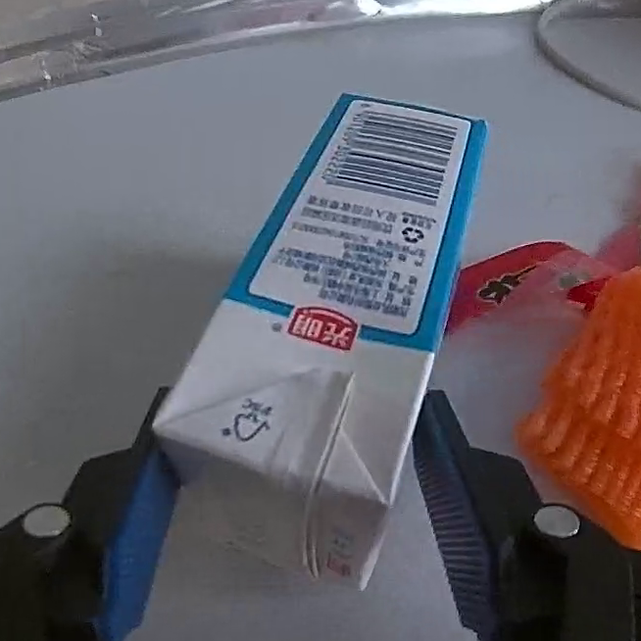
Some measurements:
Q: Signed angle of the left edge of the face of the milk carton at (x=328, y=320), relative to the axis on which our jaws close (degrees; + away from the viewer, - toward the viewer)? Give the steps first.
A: Normal (right, down, forward): [-0.05, -0.57, -0.82]
Line between the fingertips: [1.00, 0.00, 0.05]
Result: 6
